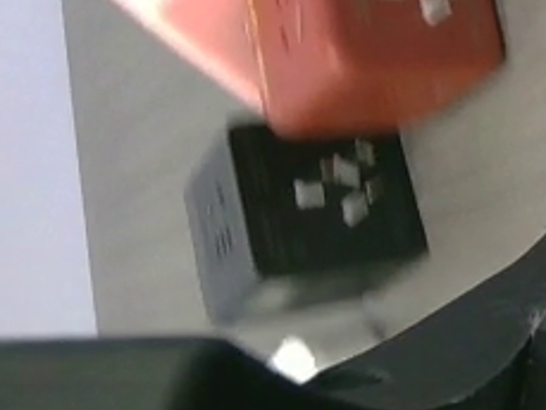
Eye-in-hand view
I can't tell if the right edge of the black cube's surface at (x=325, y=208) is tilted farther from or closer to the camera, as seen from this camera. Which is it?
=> farther
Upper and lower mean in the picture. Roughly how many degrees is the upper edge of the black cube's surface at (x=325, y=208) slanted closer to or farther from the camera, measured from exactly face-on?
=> farther by 13 deg
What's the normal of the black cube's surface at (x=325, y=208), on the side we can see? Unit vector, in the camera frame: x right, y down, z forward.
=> (0.23, -0.21, -0.95)
